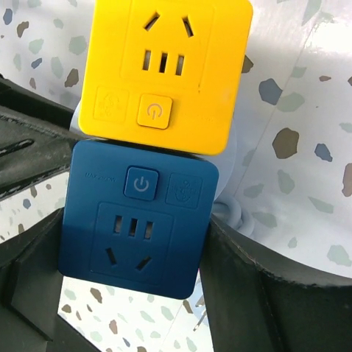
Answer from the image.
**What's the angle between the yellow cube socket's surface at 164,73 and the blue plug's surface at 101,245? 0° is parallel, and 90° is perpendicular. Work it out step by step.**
Normal (right, down, forward): (0.05, 0.14, -0.99)
Other normal: (0.08, 0.15, -0.99)
Result: 1°.

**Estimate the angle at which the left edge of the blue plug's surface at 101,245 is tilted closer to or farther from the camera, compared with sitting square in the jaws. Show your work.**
Normal (right, down, forward): (0.08, 0.15, -0.99)
Line between the fingertips: (0.99, 0.00, 0.14)
Result: 4° farther from the camera.

